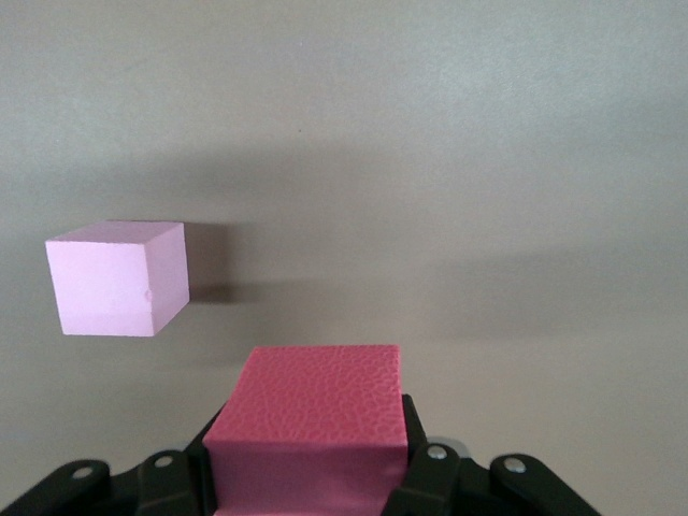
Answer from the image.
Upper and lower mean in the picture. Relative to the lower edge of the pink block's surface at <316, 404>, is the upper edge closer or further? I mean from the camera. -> further
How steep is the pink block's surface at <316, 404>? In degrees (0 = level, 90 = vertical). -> 88°
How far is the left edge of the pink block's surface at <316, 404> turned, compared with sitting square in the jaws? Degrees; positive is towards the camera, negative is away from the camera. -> -3
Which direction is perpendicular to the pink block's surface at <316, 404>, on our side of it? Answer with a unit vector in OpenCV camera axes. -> (-0.06, -0.96, -0.26)
